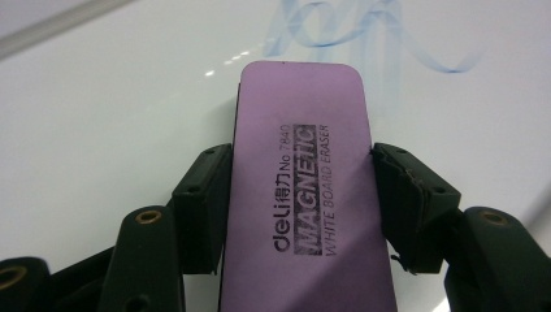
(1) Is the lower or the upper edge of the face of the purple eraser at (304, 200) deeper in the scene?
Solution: the upper edge
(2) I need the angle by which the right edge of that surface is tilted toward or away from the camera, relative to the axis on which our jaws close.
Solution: 2 degrees away from the camera
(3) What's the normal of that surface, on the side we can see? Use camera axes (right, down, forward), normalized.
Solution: [0.03, -0.44, -0.90]
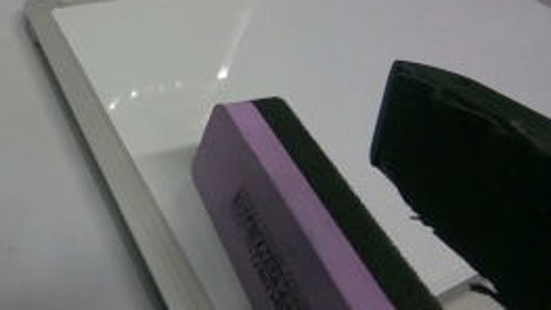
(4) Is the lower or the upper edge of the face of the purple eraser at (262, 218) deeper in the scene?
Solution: the lower edge
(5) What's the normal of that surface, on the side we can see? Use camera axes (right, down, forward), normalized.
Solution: [-0.81, 0.12, -0.57]
